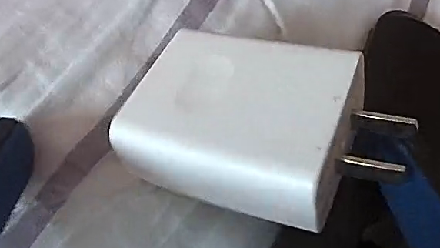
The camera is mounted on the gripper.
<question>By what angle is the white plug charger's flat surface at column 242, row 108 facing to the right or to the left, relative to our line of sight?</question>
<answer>11° to the left</answer>
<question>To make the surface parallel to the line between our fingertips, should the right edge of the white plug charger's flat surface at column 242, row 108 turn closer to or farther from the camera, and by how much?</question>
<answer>Turn it 14° farther from the camera</answer>
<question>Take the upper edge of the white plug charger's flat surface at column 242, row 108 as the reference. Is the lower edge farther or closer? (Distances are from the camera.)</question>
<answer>Closer</answer>
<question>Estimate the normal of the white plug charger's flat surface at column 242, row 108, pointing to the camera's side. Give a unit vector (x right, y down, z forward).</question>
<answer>(-0.19, -0.55, -0.81)</answer>
